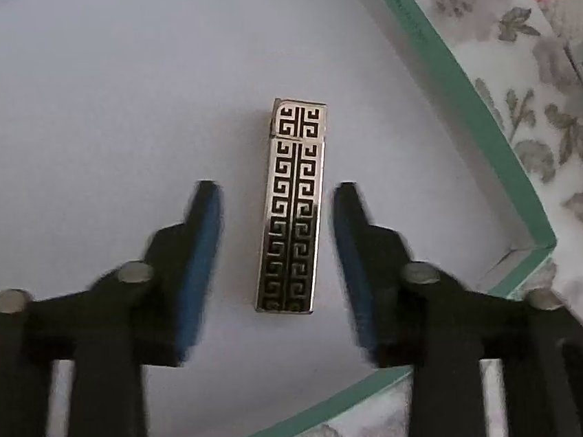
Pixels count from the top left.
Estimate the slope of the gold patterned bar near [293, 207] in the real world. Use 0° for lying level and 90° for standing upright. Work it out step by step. Ends: lower [284, 313]; upper [300, 100]
Axis, upper to lower (right, down, forward): (-0.07, 0.99, -0.07)
Up: (0.11, -0.09, -0.99)
Result: 1°
